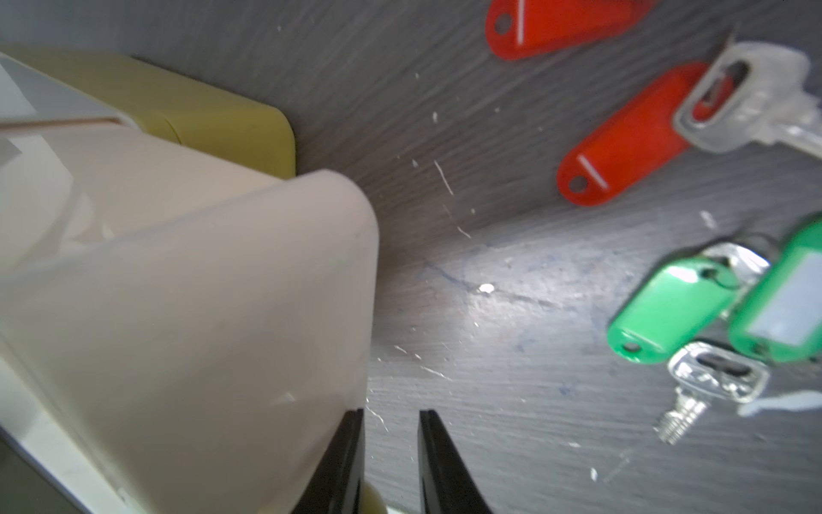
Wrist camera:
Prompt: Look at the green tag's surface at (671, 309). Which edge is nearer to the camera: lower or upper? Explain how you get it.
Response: Normal (right, down, forward): [-0.50, 0.41, -0.77]
Result: upper

